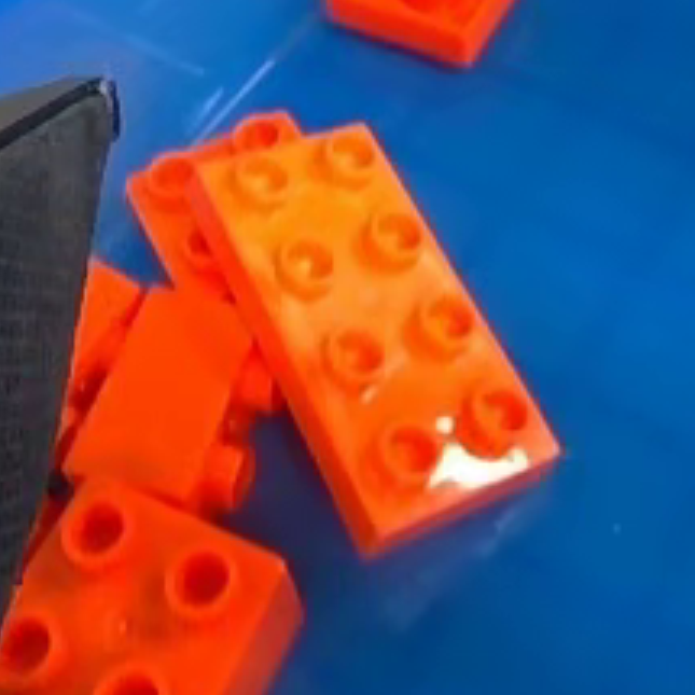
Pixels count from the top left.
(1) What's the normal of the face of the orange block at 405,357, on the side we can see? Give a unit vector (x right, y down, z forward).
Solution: (0.20, -0.47, -0.86)
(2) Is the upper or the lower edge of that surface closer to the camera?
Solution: The lower edge
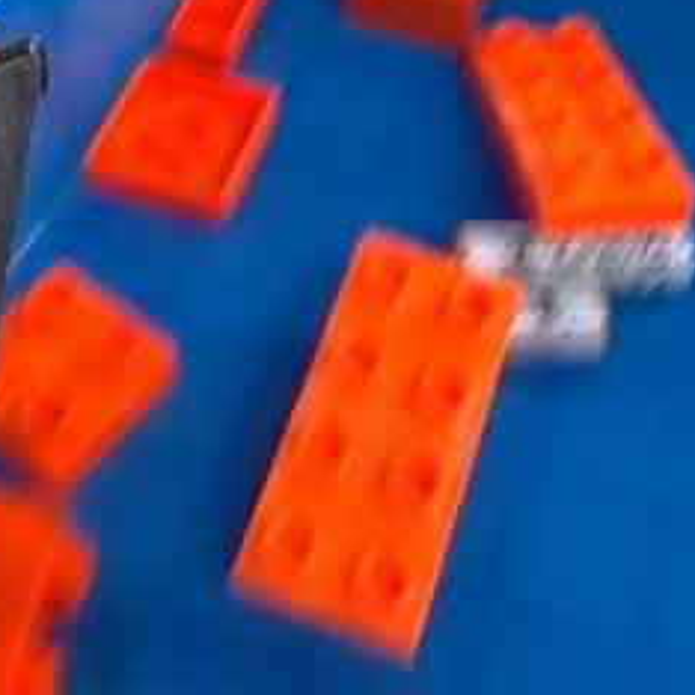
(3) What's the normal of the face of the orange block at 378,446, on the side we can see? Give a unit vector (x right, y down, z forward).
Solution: (0.08, -0.37, -0.92)
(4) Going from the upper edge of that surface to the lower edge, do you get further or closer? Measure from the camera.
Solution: Closer
